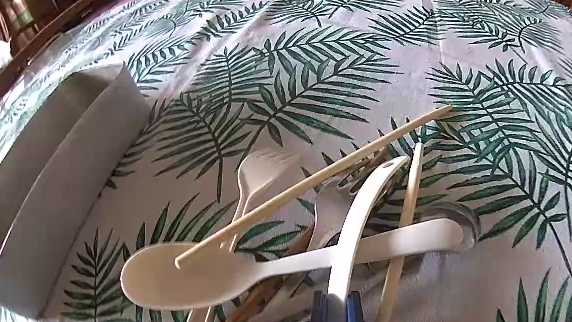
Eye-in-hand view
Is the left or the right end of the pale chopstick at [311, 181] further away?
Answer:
right
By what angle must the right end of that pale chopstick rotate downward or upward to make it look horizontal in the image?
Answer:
turn it down by 30 degrees
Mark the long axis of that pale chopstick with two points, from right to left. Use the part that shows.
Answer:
[452, 105] and [176, 265]
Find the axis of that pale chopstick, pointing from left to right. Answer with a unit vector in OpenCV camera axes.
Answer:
(0.83, -0.44, 0.34)
